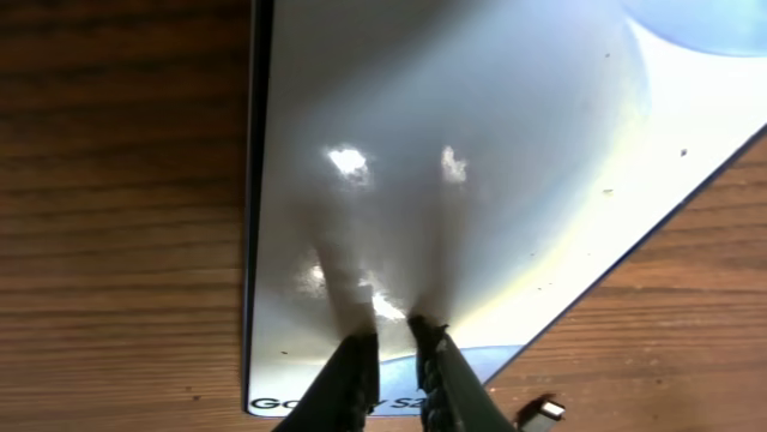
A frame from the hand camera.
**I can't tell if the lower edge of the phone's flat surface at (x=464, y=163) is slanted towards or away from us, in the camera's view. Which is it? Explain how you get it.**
Normal (right, down, forward): x=0.07, y=0.69, z=-0.72
Result: away from us

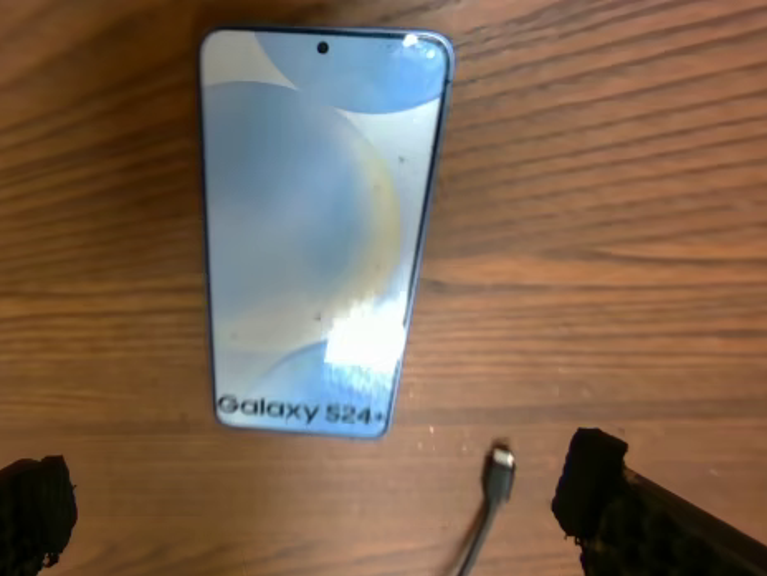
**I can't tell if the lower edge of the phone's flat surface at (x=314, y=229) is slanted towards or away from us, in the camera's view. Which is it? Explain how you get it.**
Normal (right, down, forward): x=0.05, y=0.50, z=-0.87
Result: away from us

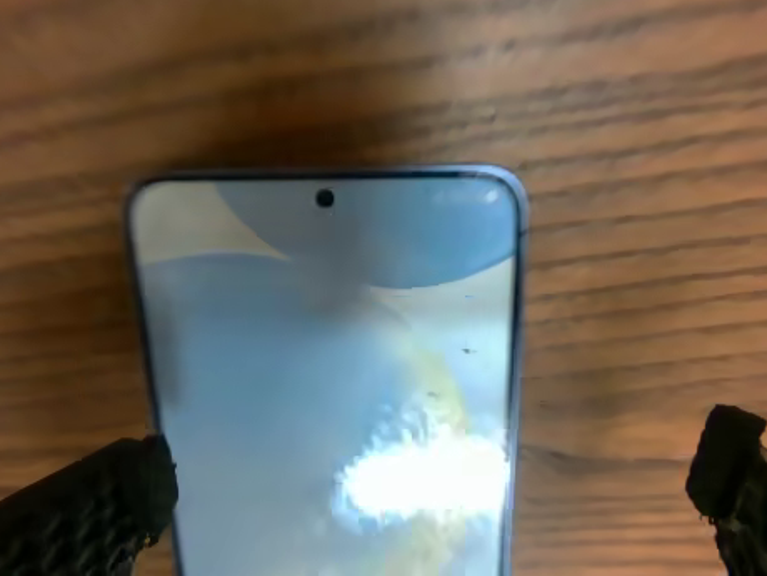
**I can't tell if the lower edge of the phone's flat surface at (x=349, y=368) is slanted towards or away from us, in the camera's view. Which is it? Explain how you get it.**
Normal (right, down, forward): x=-0.03, y=0.28, z=-0.96
Result: away from us

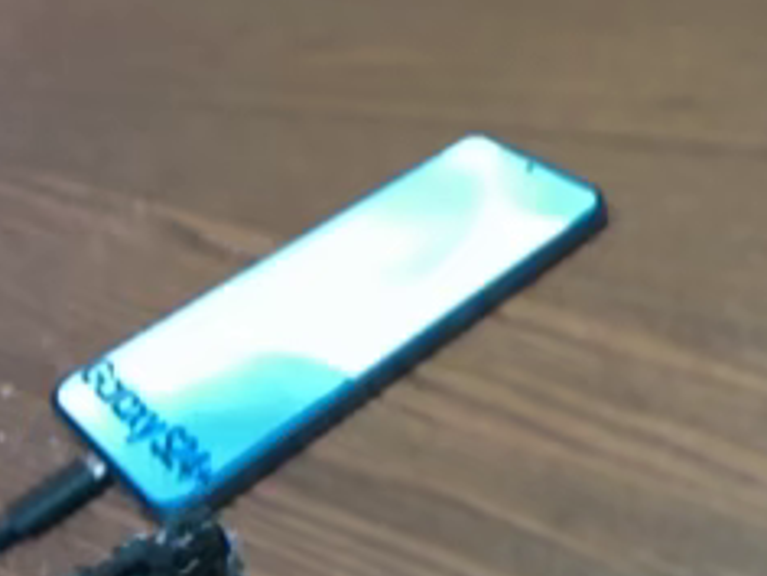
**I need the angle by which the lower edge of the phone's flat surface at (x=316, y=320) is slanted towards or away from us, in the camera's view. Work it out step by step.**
Normal (right, down, forward): x=-0.29, y=-0.75, z=-0.60
Result: 51 deg towards us

